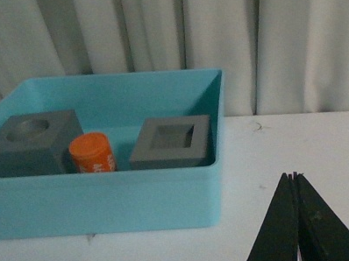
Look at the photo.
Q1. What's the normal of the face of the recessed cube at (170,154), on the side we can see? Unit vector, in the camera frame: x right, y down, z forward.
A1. x=-0.15, y=-0.78, z=-0.61

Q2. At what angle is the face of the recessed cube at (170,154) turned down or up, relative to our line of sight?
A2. Up by 48 deg.

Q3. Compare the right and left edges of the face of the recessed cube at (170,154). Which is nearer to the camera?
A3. The right edge.

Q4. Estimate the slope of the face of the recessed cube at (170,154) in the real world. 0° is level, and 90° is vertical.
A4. 2 deg.

